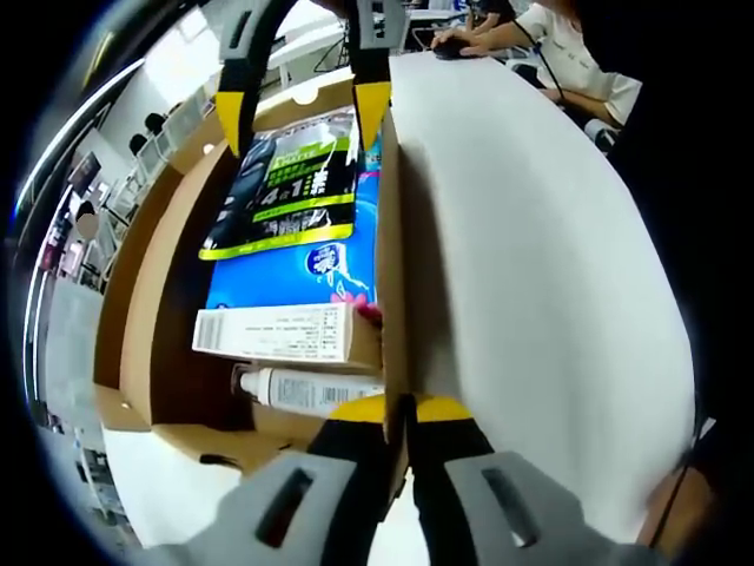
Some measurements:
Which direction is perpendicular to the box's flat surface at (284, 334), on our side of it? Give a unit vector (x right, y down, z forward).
(-0.23, -0.40, -0.89)
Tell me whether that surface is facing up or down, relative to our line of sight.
up
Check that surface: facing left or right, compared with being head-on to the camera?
left
